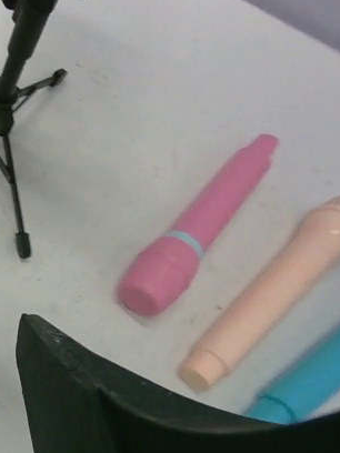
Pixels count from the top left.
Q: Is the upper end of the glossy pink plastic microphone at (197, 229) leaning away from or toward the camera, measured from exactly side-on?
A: Away
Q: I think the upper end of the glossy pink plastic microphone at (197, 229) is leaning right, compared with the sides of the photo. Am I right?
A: Yes
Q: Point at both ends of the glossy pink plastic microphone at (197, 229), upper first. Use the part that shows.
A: (272, 135) and (130, 311)
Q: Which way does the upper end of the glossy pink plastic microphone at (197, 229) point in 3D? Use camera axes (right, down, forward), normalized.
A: x=0.44, y=-0.57, z=0.70
